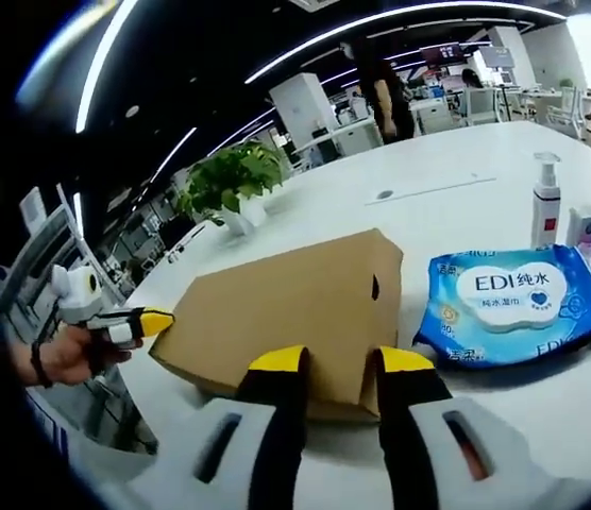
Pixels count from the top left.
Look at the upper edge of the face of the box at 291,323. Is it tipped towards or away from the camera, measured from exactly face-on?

away

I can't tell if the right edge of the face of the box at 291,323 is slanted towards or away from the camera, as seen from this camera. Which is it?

towards

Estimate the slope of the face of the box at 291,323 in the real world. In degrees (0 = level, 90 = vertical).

4°

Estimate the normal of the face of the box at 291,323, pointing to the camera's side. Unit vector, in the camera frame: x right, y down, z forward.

x=-0.51, y=-0.70, z=-0.49

